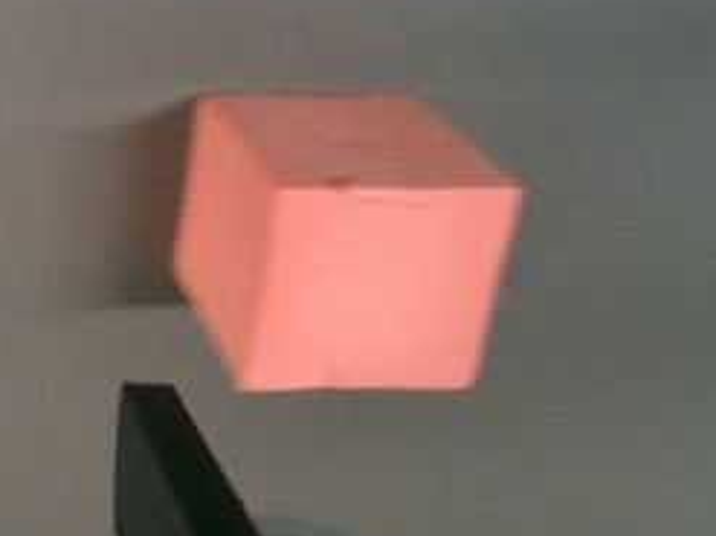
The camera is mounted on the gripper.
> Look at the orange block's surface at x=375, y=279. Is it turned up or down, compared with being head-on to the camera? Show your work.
Normal (right, down, forward): x=0.38, y=0.50, z=-0.78
Result: Down
